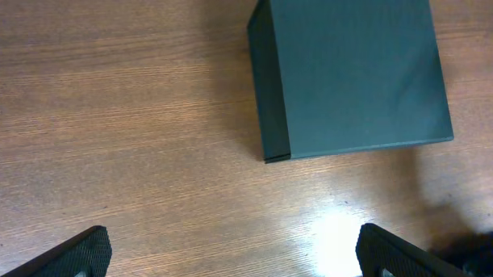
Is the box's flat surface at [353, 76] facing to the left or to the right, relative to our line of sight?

right

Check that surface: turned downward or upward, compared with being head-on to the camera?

up

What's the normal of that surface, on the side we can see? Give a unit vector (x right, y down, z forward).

(0.25, -0.14, -0.96)

